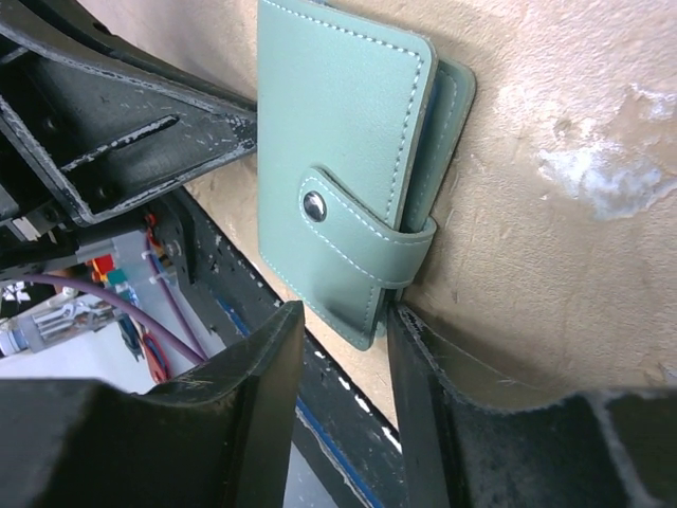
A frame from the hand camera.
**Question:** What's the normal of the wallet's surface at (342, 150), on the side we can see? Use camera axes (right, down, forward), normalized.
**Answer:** (-0.76, 0.33, -0.56)

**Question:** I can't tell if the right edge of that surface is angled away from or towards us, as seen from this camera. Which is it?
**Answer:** Towards

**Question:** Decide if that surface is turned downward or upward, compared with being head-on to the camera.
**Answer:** Down

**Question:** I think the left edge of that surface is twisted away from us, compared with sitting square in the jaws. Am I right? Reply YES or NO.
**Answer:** YES

